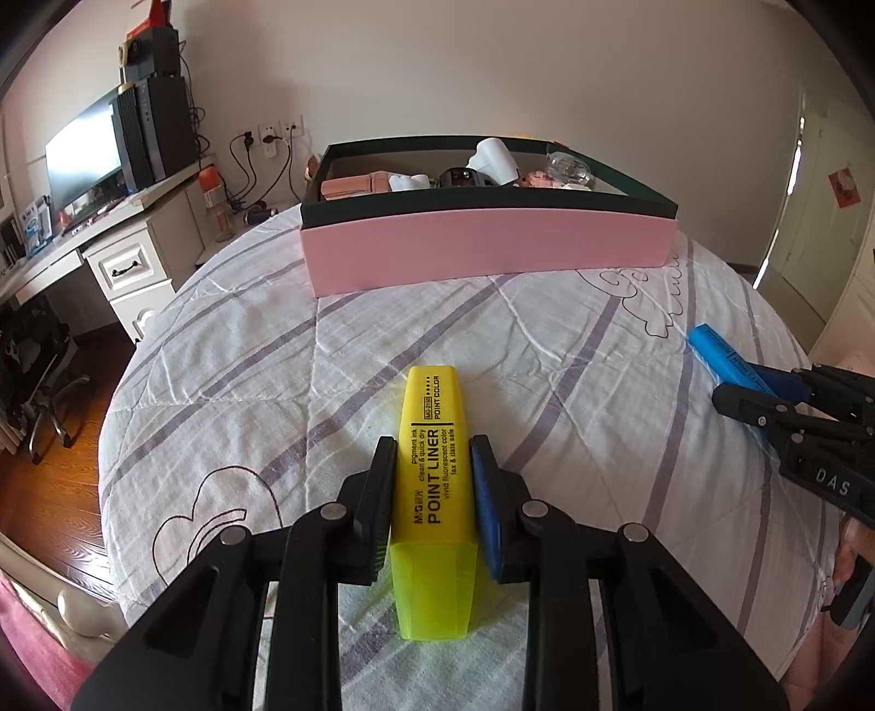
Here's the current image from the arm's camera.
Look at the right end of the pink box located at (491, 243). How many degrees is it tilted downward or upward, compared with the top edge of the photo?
4° upward
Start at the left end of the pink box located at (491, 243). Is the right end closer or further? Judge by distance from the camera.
Further
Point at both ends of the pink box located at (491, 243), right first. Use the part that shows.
(677, 242) and (305, 268)
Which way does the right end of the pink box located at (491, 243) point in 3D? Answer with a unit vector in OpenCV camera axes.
x=0.98, y=-0.16, z=0.14
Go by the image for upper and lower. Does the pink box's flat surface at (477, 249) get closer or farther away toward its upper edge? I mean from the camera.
Closer
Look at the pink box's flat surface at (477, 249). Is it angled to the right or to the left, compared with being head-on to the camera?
To the right
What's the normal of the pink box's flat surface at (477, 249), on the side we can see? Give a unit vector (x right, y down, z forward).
x=0.21, y=0.66, z=-0.72
